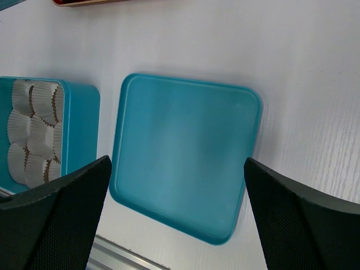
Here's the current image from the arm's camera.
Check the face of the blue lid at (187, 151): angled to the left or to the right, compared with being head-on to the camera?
to the left
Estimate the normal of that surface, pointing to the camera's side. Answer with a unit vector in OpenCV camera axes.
[-0.43, 0.06, -0.90]
